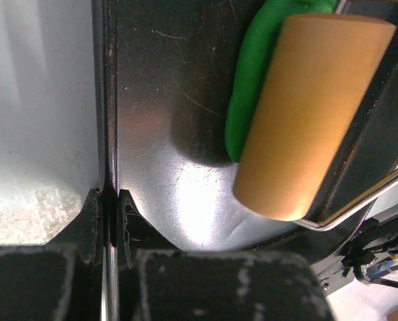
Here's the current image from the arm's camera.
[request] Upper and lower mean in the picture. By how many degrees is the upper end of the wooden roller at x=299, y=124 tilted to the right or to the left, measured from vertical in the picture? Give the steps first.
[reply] Ends: upper x=342, y=14; lower x=263, y=215
Result: 21° right
